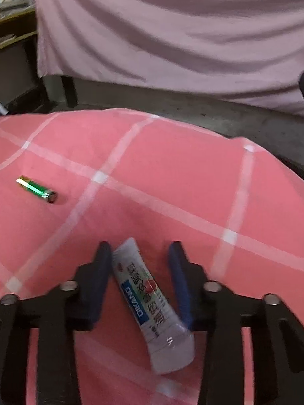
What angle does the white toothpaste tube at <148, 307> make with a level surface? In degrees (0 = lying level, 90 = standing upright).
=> 10°
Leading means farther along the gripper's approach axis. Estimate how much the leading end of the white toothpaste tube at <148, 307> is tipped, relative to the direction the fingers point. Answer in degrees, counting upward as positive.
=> 25
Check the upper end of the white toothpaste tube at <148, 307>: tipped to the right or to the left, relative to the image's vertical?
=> left
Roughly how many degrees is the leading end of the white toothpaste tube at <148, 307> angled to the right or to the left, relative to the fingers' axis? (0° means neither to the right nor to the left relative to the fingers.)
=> left by 26°
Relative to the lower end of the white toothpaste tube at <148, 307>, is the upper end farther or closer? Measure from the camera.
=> farther
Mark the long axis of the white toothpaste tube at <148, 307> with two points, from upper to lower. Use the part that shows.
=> <117, 243> and <182, 368>
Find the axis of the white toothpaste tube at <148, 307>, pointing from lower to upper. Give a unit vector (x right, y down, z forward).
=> (-0.45, -0.62, 0.65)
